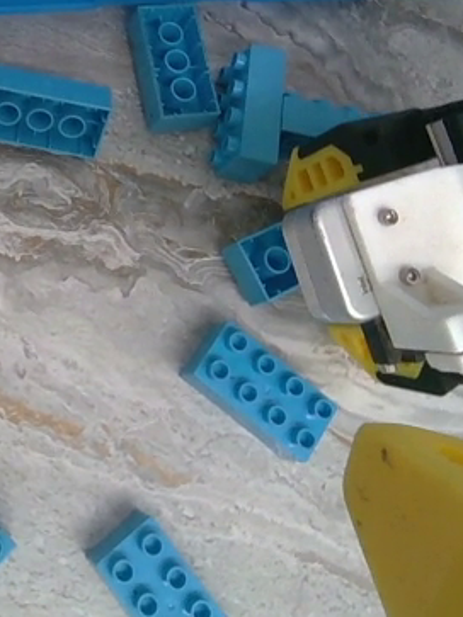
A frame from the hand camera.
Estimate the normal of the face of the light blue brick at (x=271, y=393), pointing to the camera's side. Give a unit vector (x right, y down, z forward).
(0.41, -0.13, -0.91)
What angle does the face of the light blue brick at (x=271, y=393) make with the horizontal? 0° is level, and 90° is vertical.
1°
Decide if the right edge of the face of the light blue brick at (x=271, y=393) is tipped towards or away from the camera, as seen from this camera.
Away from the camera
